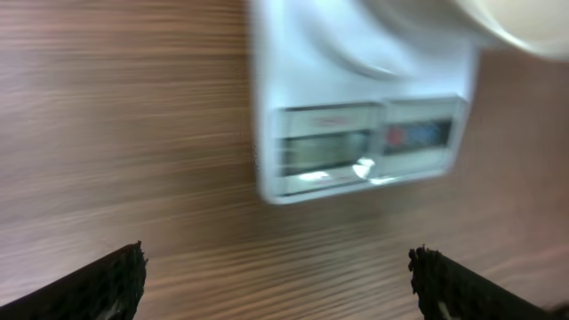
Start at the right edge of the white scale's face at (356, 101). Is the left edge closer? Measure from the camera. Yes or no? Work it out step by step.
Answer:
Normal (right, down, forward): [0.37, 0.36, -0.86]
Result: yes
